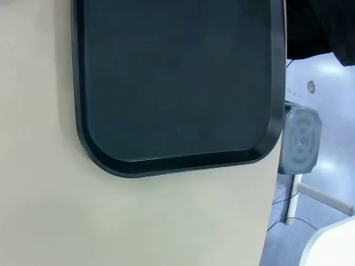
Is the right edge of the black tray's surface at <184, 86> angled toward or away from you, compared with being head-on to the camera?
away
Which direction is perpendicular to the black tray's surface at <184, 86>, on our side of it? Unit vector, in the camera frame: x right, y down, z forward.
x=0.52, y=0.15, z=-0.84
